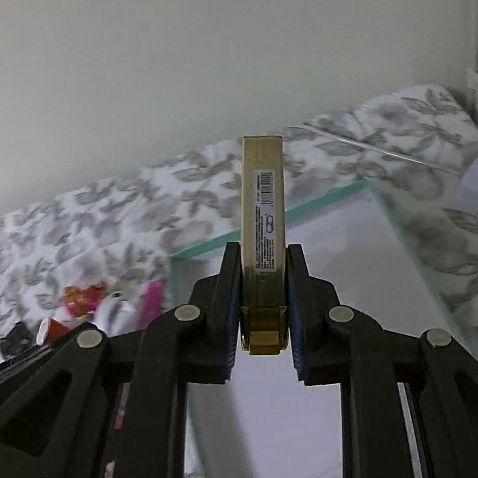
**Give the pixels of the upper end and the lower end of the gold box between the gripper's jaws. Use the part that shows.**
263,135 and 266,355

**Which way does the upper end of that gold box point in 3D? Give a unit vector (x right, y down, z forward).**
x=0.01, y=-0.98, z=0.20

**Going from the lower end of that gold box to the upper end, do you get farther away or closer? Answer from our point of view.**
farther away

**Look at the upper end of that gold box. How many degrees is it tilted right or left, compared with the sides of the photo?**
1 deg left

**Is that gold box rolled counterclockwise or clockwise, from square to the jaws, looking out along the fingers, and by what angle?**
1 deg counterclockwise

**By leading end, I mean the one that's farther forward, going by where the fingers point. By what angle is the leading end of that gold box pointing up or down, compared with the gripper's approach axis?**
51 deg up

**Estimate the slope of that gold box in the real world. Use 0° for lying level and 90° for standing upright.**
19 deg

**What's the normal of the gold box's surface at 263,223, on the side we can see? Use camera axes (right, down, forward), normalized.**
x=-0.09, y=-0.22, z=-0.97

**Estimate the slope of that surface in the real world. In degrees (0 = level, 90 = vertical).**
24 deg

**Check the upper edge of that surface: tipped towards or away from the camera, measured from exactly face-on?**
away

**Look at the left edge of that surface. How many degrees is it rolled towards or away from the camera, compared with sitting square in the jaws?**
2 deg away

